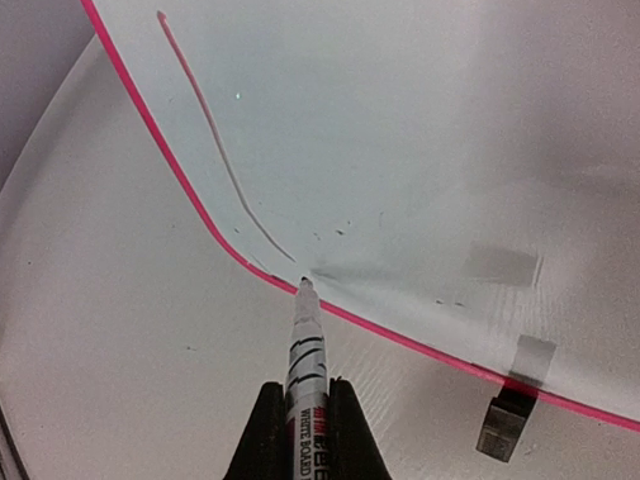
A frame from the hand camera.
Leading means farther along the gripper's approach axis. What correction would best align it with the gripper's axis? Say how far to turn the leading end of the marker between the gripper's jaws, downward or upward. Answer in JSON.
{"turn": "up", "degrees": 14}
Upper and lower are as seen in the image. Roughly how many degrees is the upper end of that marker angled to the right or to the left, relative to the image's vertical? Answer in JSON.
{"direction": "right", "degrees": 1}
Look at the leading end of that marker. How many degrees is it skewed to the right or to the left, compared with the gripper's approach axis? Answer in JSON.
{"direction": "none", "degrees": 0}
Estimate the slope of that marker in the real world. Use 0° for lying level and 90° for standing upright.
45 degrees
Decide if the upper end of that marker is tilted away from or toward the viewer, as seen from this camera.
away
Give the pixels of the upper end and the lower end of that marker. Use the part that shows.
[309, 278] and [305, 479]
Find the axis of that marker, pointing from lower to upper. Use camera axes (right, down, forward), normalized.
(-0.02, -0.36, 0.93)
